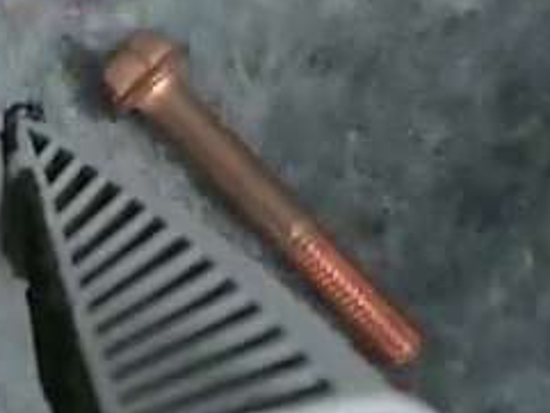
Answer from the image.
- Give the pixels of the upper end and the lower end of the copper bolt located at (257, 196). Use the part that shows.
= (118, 50) and (412, 360)
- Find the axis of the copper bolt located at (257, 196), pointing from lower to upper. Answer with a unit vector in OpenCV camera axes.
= [-0.68, -0.72, -0.11]
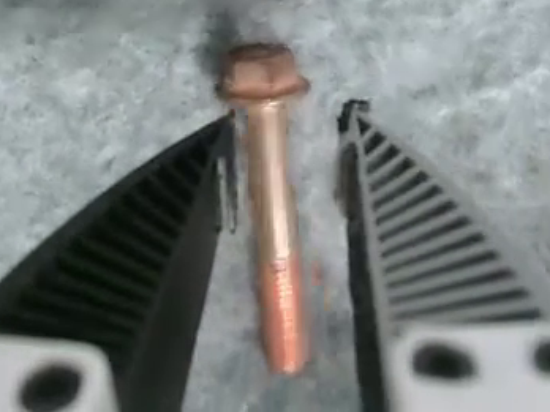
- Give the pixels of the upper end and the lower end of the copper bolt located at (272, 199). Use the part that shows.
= (258, 44) and (288, 373)
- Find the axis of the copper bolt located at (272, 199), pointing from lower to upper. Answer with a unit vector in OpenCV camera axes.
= [-0.08, -0.89, -0.46]
